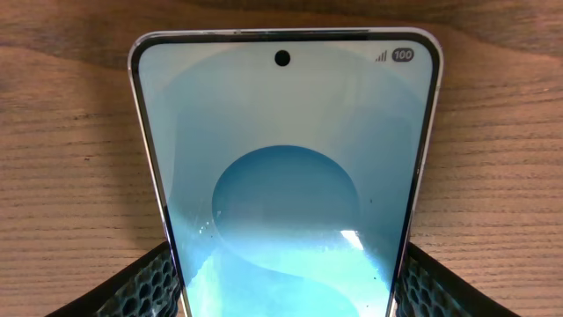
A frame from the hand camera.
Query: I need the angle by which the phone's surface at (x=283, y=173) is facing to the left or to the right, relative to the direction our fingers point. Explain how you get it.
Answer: Normal (right, down, forward): [-0.05, 0.39, -0.92]
Fingers: [0.01, -0.44, 0.90]
Result: Left by 2 deg
